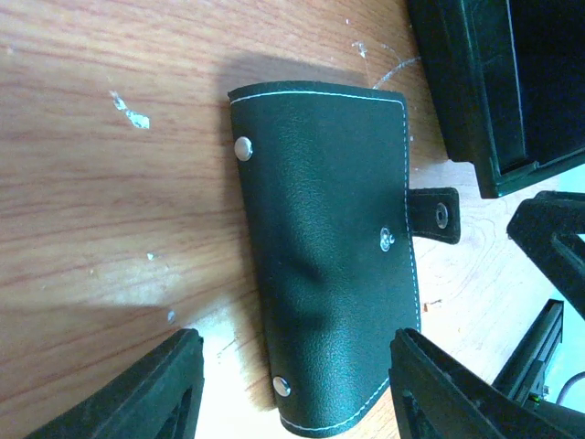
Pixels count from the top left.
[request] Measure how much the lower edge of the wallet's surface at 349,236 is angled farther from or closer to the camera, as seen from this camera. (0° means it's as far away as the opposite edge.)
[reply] 4 degrees farther
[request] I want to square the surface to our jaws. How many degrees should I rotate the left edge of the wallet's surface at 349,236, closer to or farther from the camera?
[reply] turn it 46 degrees farther from the camera
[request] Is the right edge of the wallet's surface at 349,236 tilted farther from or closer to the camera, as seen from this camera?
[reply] farther
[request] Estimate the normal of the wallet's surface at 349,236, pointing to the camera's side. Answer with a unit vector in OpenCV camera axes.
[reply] [0.71, 0.01, -0.71]
